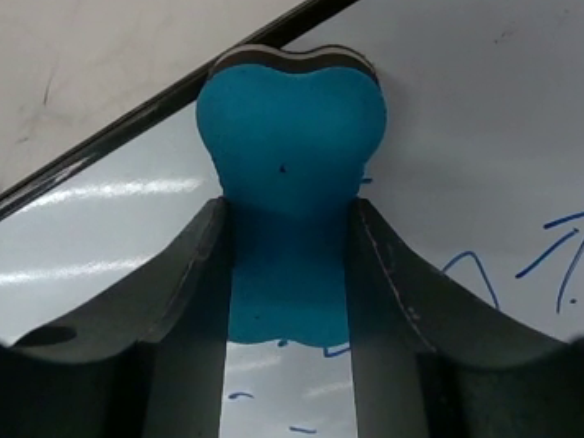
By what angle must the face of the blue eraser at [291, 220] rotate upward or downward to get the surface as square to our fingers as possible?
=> turn it 25° downward
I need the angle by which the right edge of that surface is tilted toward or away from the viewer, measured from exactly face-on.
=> 0°
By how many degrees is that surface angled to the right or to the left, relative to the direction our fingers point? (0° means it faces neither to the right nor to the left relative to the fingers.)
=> 0°
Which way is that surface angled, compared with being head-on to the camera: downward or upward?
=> downward
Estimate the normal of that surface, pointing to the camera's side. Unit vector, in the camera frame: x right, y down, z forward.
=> [0.00, 0.54, -0.84]
